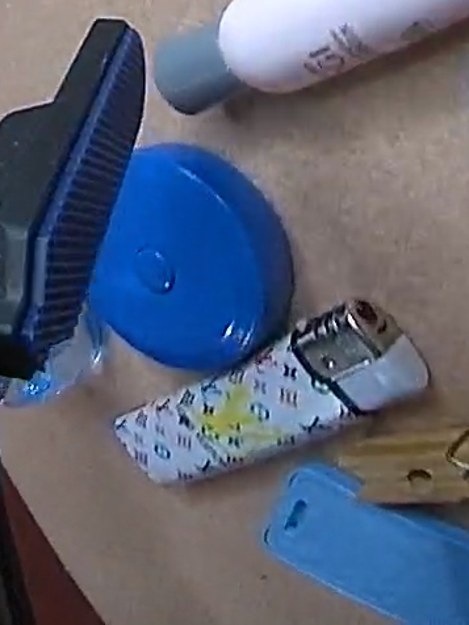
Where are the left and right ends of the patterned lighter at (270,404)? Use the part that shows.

(128,463) and (407,332)

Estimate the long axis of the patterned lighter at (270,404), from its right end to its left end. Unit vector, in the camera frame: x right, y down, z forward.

(-0.62, 0.41, 0.67)

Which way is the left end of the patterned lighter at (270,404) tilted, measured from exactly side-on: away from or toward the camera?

Away

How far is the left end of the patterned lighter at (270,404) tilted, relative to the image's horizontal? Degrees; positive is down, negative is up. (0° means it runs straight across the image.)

25

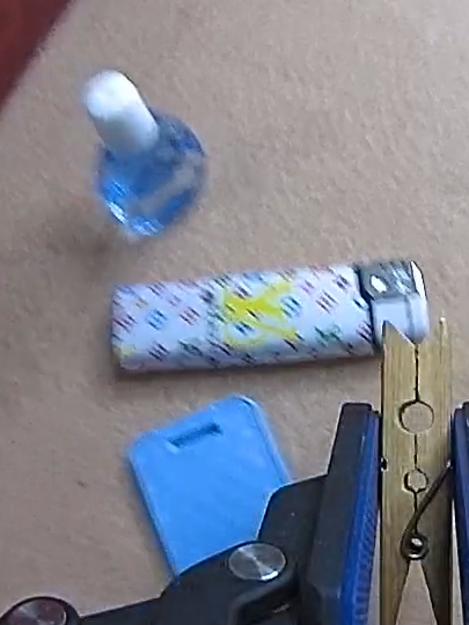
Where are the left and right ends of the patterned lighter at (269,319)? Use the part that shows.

(111,333) and (427,303)

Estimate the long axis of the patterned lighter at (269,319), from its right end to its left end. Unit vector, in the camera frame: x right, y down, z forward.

(-0.97, 0.10, 0.21)

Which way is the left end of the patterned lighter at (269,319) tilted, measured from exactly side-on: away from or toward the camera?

Away

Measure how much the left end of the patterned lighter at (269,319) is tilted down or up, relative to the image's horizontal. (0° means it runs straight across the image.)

6° down

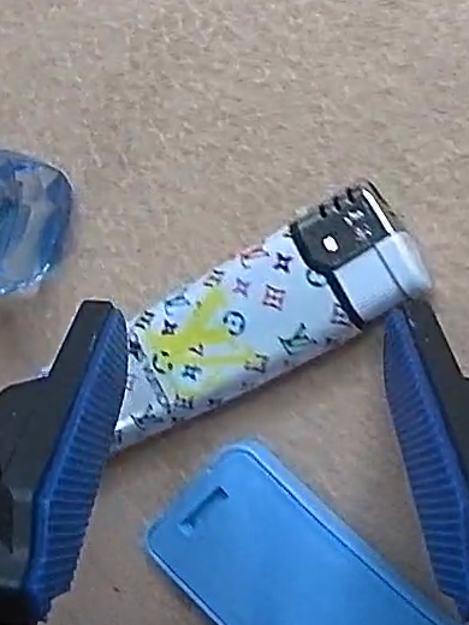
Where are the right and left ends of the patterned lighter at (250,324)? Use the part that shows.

(404,225) and (94,416)

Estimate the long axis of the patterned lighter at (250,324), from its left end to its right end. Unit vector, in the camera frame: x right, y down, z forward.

(0.78, -0.50, -0.39)

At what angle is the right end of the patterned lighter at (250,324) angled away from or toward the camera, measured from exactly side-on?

24° toward

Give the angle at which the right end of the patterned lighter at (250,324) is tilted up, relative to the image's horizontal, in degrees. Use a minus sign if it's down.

32

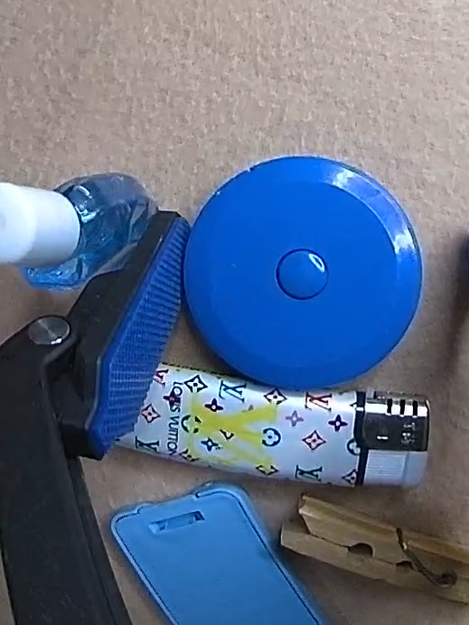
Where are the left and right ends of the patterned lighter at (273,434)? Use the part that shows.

(121,401) and (428,449)

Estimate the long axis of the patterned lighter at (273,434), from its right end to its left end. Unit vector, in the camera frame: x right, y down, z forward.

(-0.98, -0.17, 0.12)

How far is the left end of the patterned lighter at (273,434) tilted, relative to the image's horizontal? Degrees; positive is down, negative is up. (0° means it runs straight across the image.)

-9

